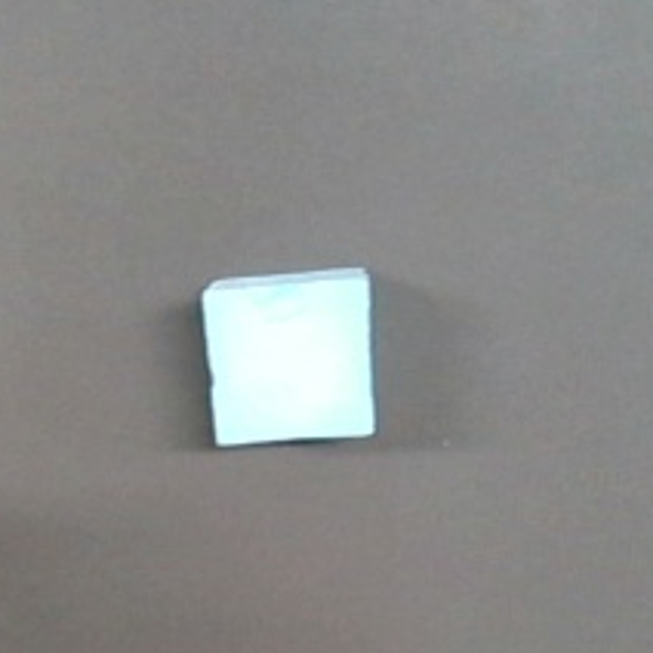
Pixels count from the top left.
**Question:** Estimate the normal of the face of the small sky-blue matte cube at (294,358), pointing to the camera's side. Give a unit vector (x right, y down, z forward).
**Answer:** x=0.02, y=0.13, z=-0.99

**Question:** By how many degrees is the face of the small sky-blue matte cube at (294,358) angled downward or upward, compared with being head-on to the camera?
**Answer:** 9° down.

